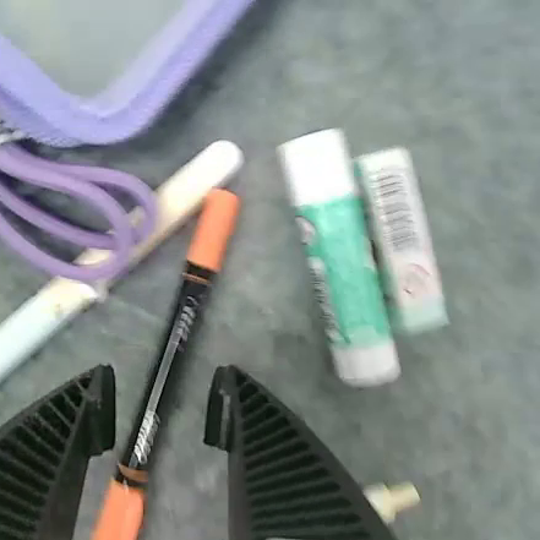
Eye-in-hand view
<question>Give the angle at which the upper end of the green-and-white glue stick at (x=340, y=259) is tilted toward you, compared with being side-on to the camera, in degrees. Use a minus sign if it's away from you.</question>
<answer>6</answer>
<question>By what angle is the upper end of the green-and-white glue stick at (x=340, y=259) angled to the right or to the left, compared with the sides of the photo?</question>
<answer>14 degrees left.</answer>
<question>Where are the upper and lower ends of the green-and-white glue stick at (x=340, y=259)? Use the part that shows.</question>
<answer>(x=310, y=134) and (x=372, y=386)</answer>
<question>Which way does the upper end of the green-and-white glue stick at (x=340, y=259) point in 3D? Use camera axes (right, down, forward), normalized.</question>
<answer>(-0.25, -0.96, -0.09)</answer>
